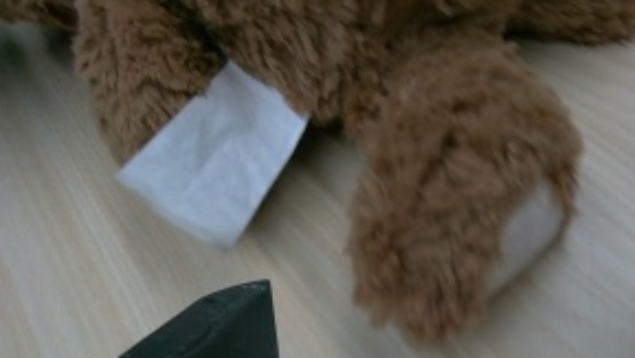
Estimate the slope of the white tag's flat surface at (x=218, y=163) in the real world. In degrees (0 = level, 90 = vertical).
29 deg
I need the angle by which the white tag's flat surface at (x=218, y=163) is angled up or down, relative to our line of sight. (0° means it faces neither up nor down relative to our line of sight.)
Up by 19 deg
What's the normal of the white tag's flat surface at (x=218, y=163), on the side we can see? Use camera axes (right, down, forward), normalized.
[0.04, -0.30, -0.95]
